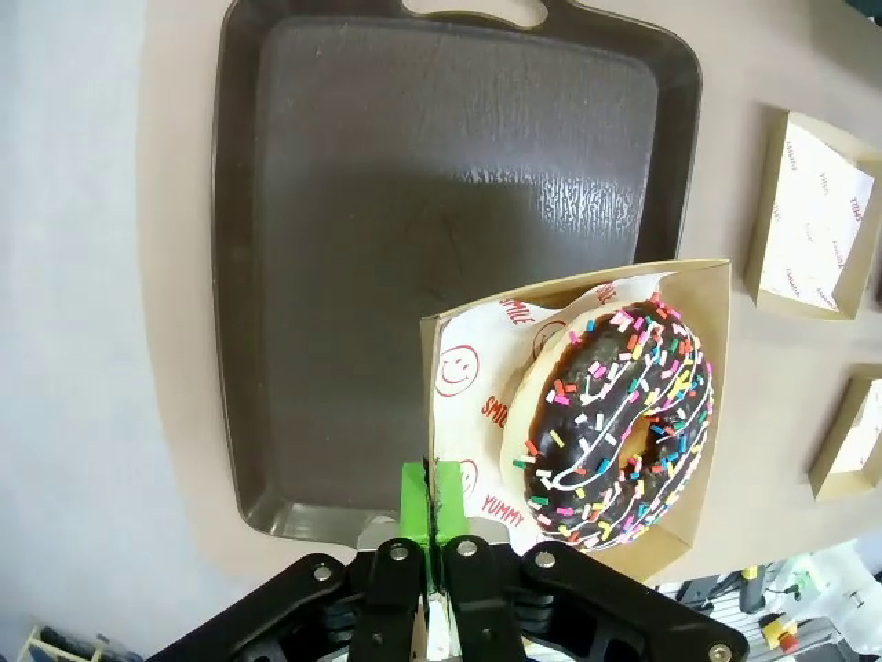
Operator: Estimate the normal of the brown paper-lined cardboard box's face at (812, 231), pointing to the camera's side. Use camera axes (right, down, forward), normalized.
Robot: [0.06, 0.37, -0.93]
